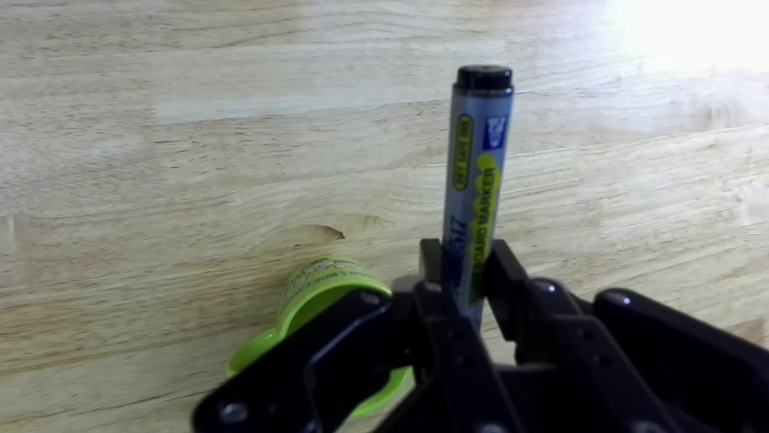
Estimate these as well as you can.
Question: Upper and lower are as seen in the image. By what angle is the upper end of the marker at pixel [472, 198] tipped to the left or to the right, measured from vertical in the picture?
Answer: 5° to the right

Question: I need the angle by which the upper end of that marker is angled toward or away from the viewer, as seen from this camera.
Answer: 26° toward the viewer

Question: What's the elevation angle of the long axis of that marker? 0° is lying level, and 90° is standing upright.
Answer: 21°

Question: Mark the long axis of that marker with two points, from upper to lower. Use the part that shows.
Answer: [484, 65] and [459, 326]

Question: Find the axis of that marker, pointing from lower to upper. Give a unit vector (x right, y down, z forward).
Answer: [0.00, -0.89, -0.45]

